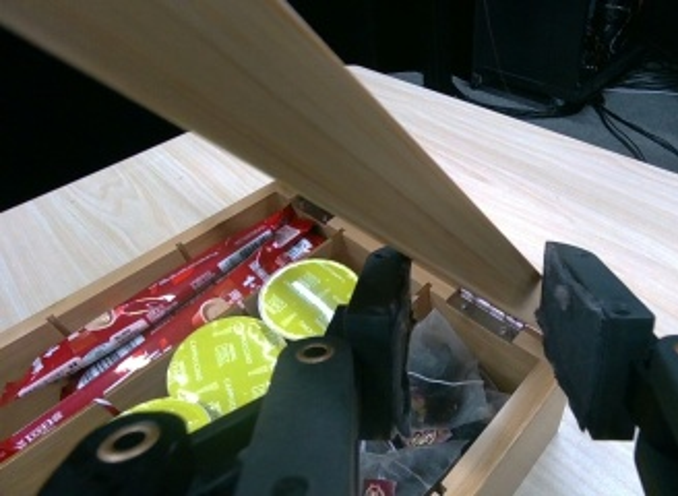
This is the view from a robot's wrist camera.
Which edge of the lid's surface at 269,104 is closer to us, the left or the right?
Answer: the left edge
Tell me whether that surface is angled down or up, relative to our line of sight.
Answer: down
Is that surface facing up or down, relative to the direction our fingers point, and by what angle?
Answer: down by 13 degrees
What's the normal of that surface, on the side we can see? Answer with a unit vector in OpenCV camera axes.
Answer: x=0.46, y=0.40, z=-0.79
